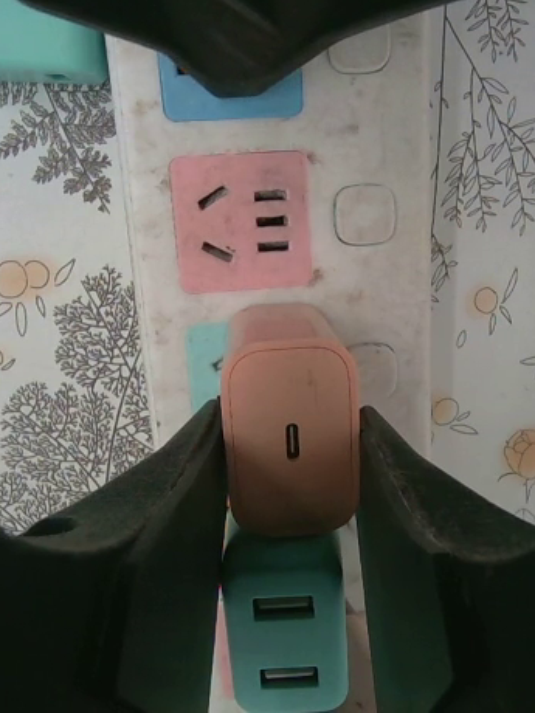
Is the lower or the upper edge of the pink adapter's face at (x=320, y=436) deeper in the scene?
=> lower
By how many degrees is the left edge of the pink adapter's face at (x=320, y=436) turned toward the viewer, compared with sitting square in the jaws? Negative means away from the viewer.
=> 1
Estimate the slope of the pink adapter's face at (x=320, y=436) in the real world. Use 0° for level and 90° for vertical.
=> 7°
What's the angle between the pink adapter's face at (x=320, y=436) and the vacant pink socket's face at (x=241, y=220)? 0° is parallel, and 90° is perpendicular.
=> 7°
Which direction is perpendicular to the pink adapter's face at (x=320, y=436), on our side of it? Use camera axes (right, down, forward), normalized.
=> x=-0.03, y=0.20, z=-0.98
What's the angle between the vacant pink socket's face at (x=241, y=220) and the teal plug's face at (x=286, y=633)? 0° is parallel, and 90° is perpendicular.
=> 5°
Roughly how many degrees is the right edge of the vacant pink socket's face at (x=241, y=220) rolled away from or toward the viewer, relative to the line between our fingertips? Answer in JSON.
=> {"direction": "away", "degrees": 7}
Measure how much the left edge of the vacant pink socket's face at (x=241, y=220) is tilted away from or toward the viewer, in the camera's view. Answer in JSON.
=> {"direction": "toward", "degrees": 1}
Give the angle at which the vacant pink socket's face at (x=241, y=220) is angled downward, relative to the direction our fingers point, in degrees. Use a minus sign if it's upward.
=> -36
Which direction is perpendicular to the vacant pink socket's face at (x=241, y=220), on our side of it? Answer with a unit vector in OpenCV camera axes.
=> x=0.07, y=0.26, z=-0.96
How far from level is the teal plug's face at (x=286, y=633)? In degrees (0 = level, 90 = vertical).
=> 5°
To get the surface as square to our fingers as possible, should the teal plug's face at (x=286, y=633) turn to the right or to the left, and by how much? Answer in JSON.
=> {"turn": "left", "degrees": 3}
